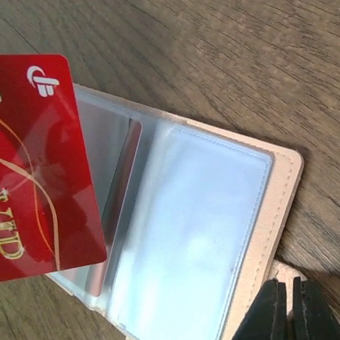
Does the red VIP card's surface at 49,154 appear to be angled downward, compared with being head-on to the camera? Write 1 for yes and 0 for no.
1
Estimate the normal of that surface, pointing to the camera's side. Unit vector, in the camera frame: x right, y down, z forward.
[0.09, 0.27, -0.96]
